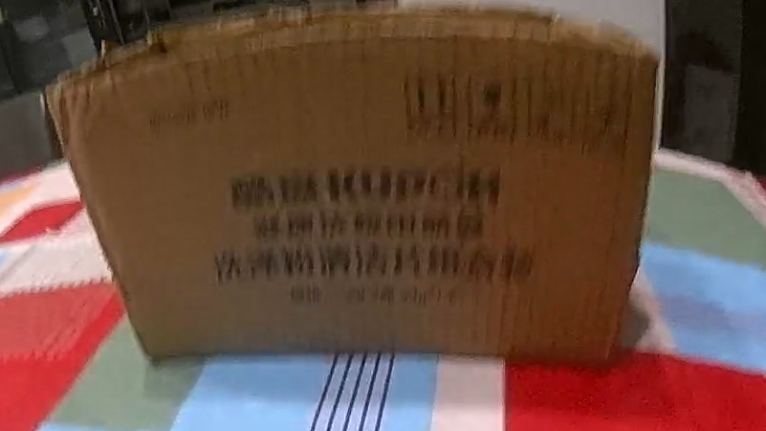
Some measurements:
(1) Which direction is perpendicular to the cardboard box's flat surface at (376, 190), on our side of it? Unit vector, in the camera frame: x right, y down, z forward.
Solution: [-0.03, 0.43, -0.90]
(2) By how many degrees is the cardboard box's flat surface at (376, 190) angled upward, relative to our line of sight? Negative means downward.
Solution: -23
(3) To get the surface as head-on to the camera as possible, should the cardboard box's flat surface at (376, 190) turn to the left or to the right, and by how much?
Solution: Turn it 2 deg right.
